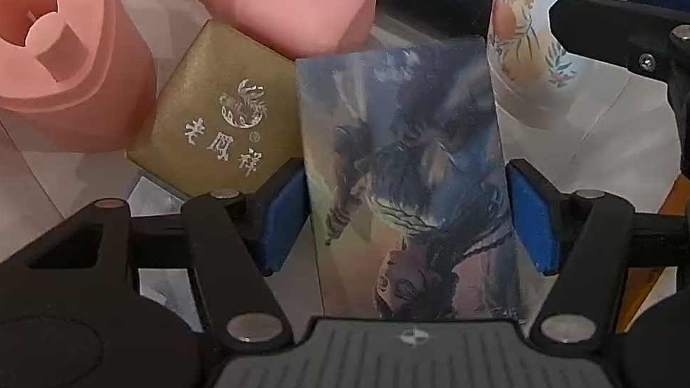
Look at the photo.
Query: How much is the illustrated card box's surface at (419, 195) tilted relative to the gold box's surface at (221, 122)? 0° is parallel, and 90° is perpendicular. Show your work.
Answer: Normal (right, down, forward): [-0.08, -0.17, -0.98]
Other normal: [0.07, -0.13, -0.99]
Result: 9°
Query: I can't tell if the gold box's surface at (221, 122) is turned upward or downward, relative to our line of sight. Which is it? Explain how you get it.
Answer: Normal (right, down, forward): [0.07, -0.13, -0.99]
Result: up
